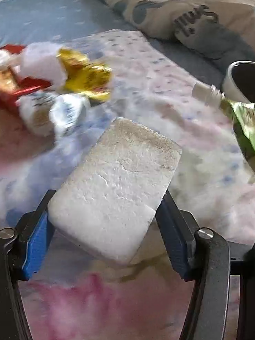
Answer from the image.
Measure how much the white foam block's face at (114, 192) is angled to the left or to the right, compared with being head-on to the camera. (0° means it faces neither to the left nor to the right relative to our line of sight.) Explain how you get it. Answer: Normal (right, down, forward): [0.13, -0.51, -0.85]
Result: 5 degrees to the right
